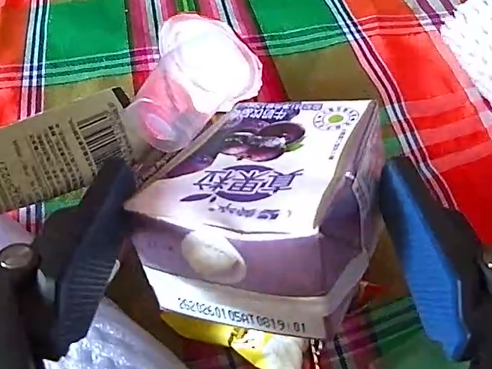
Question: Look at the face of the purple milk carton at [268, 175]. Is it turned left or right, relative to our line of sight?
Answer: Left

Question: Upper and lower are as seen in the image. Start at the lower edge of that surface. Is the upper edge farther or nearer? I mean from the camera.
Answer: Farther

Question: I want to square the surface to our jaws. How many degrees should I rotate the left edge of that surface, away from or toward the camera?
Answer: Turn it toward the camera by 13 deg

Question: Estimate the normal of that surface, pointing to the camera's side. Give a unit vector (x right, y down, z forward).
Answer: (-0.22, -0.80, -0.56)

